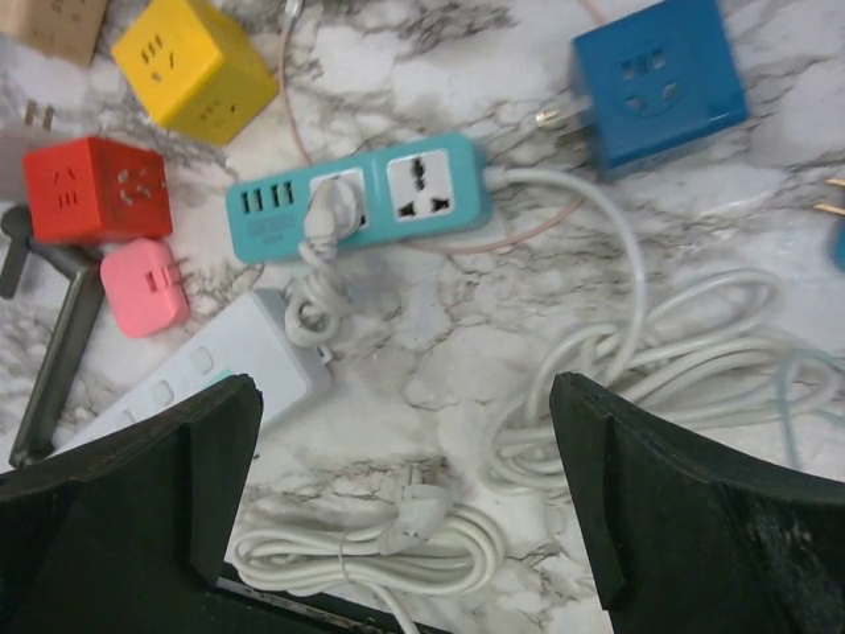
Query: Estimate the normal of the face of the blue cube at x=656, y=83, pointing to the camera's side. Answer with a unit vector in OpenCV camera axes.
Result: [-0.26, 0.08, -0.96]
